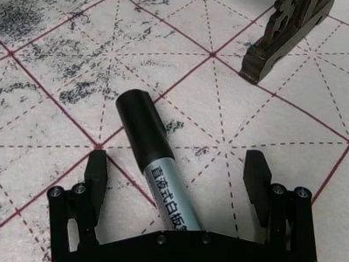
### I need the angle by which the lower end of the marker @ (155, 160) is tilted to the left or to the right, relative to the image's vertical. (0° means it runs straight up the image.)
22° right.

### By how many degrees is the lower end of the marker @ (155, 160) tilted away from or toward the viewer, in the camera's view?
25° toward.

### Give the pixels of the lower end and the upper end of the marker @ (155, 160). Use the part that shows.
(186, 237) and (128, 90)

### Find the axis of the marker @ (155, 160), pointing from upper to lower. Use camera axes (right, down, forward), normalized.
x=0.38, y=0.80, z=-0.46

